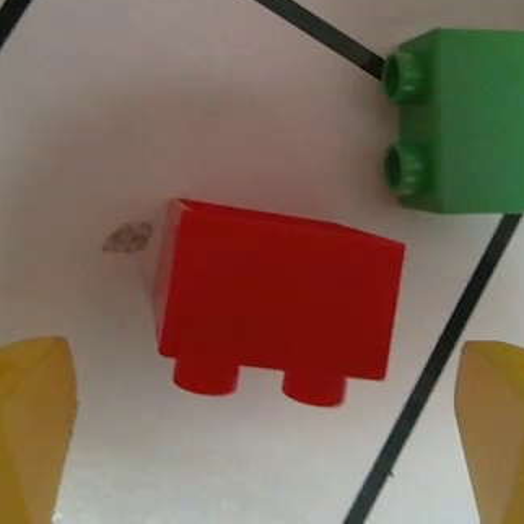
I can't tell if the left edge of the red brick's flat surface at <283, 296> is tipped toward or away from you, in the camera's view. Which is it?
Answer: toward
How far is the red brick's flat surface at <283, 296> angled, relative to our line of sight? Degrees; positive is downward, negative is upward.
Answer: 14
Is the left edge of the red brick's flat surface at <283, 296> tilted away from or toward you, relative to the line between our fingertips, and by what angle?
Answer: toward by 10°
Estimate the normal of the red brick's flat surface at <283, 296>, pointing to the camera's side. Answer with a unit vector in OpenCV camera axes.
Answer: x=0.17, y=0.19, z=-0.97
